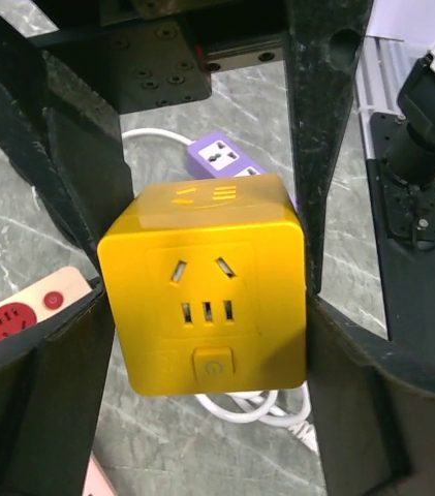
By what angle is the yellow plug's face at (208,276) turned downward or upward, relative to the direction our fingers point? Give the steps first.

Normal (right, down, forward): (-0.06, 0.38, -0.92)
Fingers: (0.03, -0.77, 0.64)
Result: 28 degrees up

